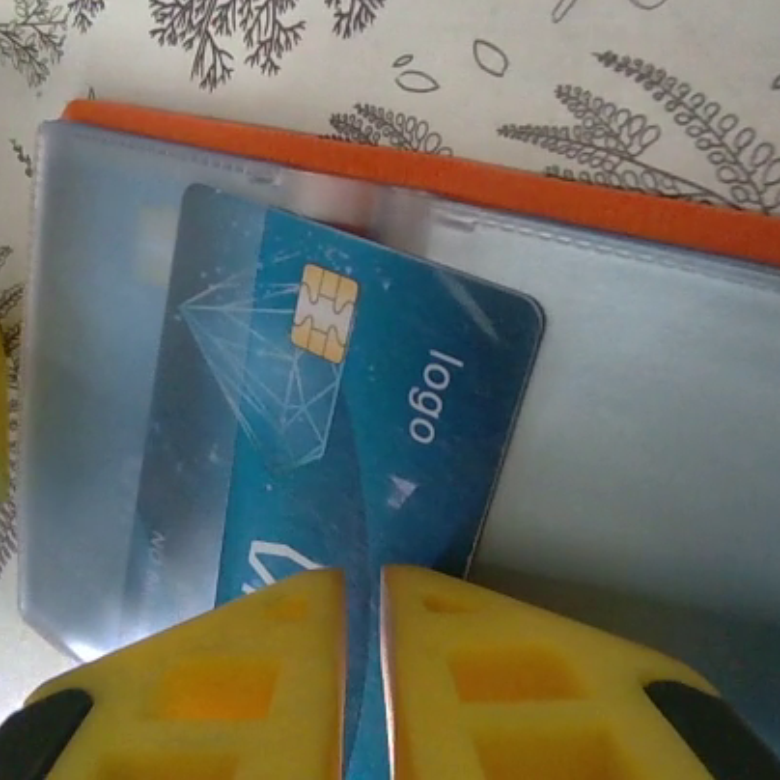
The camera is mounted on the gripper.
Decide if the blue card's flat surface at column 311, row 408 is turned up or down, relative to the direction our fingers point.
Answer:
Up
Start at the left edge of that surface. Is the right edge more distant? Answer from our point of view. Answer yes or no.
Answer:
No
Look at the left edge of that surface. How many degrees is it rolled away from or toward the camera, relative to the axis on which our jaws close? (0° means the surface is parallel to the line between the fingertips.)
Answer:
Away by 34°
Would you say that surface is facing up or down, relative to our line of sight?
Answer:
Down
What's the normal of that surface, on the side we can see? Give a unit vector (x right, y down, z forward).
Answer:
[-0.51, 0.17, -0.84]
